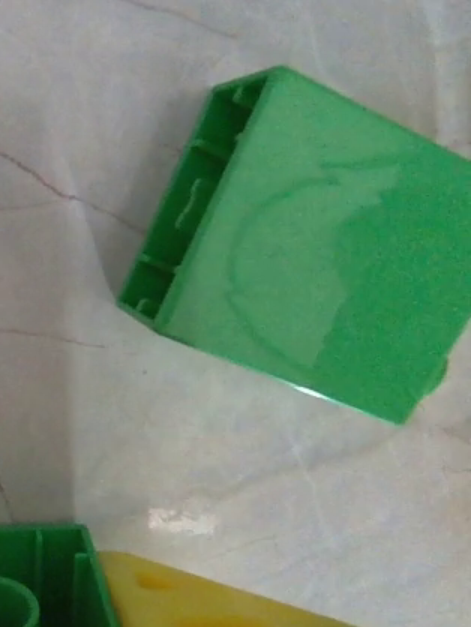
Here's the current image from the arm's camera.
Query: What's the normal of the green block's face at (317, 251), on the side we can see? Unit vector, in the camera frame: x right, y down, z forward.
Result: x=0.46, y=0.22, z=-0.86
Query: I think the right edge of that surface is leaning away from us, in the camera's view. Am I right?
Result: yes
